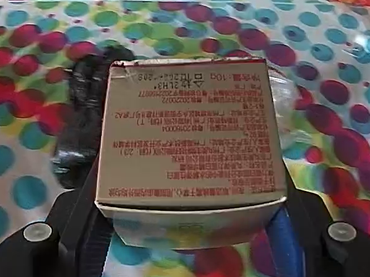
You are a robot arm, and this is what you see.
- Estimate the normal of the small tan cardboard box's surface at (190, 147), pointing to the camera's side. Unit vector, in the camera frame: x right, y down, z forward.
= (-0.01, -0.38, -0.93)
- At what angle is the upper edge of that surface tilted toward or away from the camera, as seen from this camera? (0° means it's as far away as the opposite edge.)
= 21° away
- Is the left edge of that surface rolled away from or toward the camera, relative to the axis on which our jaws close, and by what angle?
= 1° away
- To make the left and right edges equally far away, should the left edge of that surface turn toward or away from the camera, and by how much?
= 0°
